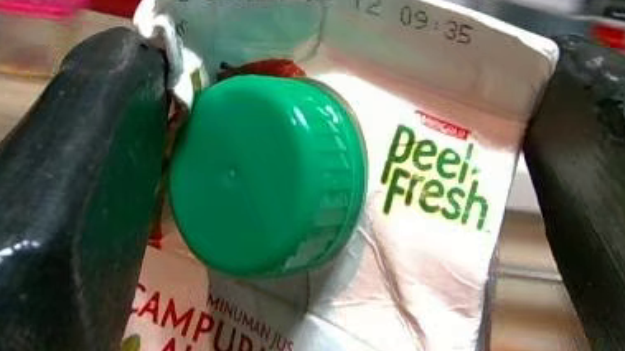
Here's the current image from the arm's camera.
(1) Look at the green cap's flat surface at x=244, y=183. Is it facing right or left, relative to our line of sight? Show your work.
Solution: Normal (right, down, forward): x=-0.47, y=0.11, z=-0.88
Result: Left
